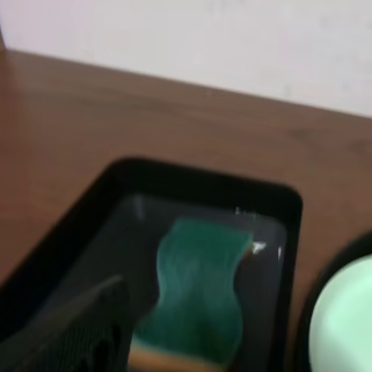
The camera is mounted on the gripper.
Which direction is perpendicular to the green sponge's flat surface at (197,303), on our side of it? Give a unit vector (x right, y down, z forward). (-0.01, -0.77, -0.63)
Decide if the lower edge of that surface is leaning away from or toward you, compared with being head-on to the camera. toward me
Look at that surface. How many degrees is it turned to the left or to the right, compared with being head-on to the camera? to the left by 1 degree
